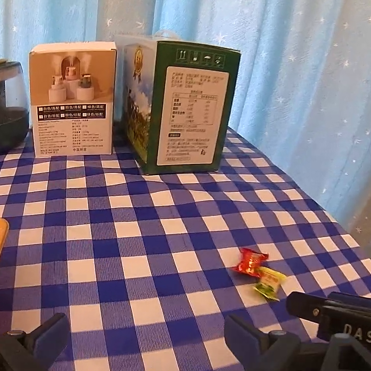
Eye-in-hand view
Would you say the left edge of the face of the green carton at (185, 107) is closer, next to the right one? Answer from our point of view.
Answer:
Yes
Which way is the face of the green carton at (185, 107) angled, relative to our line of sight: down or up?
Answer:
Down
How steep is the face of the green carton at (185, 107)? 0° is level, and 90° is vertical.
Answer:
89 degrees
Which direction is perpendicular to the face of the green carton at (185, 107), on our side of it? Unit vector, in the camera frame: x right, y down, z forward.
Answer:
(0.36, 0.52, -0.77)
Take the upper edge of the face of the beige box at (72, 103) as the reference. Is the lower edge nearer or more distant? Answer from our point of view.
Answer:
More distant
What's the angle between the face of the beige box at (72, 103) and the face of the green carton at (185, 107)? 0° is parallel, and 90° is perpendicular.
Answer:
8 degrees
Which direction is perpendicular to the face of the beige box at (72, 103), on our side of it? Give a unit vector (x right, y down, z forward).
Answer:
(0.24, 0.51, -0.83)
